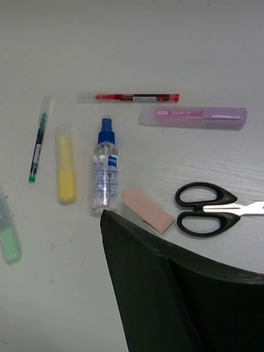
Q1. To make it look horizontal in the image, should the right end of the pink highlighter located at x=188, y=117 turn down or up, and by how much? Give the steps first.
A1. Ends: right x=246, y=120; left x=139, y=115
Result: Turn it 2° up.

